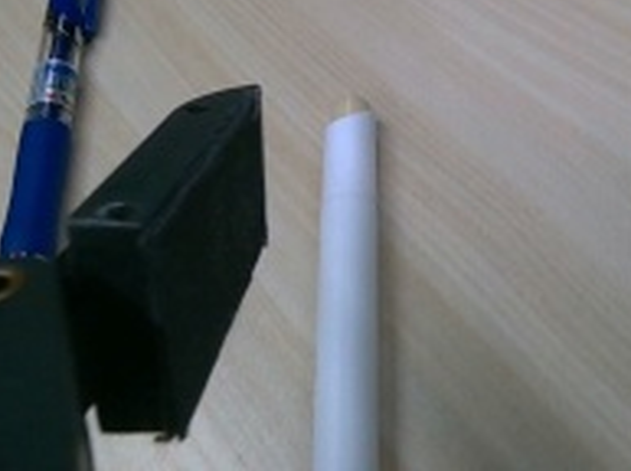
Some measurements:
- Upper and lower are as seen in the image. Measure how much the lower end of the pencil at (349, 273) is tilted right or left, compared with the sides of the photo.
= left by 1 deg
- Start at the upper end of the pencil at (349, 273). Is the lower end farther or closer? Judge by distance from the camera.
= closer
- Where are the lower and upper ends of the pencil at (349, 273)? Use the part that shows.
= (345, 470) and (353, 99)
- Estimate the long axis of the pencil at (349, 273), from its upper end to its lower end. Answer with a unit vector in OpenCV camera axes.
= [-0.04, 0.92, -0.39]
